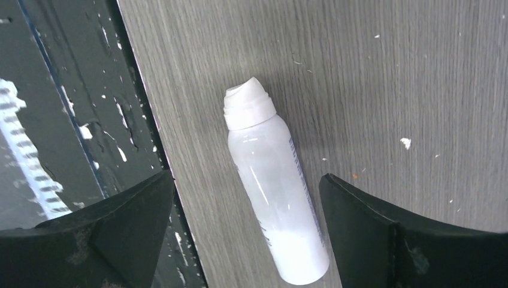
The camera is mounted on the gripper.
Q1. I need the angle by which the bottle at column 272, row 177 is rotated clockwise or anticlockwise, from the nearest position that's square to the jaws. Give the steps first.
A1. Ends: upper column 237, row 83; lower column 310, row 282
Axis, lower to upper (right, down, forward): [-0.34, -0.91, -0.25]
Fingers: [-0.01, -0.76, 0.65]
Result: 24 degrees anticlockwise

